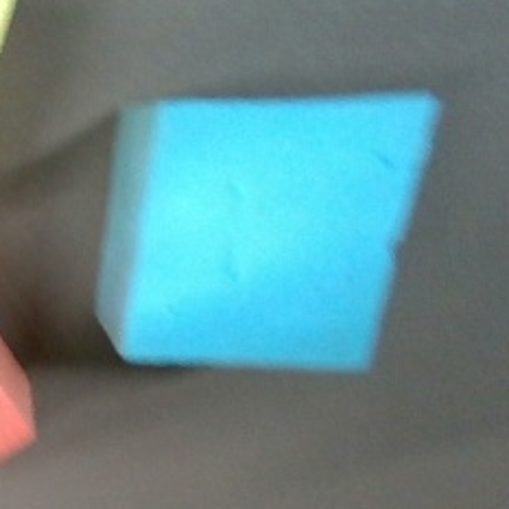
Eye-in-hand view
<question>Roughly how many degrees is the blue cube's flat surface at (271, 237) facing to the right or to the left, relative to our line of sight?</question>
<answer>Right by 16 deg.</answer>
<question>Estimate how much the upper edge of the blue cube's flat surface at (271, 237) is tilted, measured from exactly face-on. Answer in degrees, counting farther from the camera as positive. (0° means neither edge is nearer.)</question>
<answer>-8</answer>
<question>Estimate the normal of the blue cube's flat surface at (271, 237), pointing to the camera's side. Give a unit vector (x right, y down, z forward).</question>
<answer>[0.26, 0.14, -0.95]</answer>
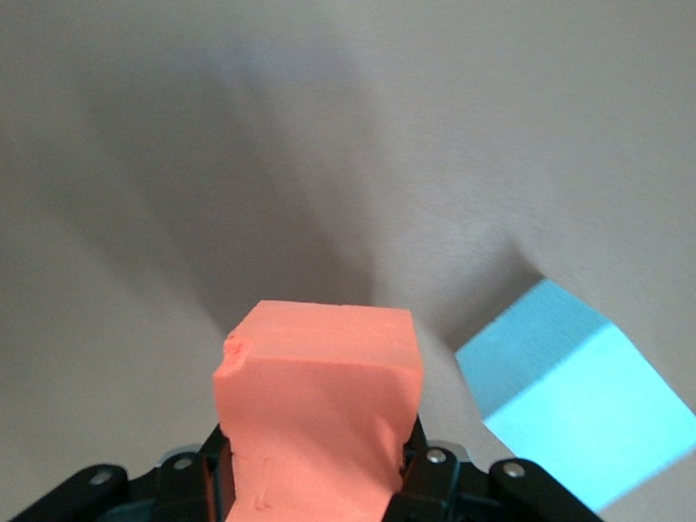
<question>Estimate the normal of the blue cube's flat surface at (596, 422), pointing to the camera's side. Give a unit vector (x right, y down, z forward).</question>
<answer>[-0.06, 0.20, -0.98]</answer>
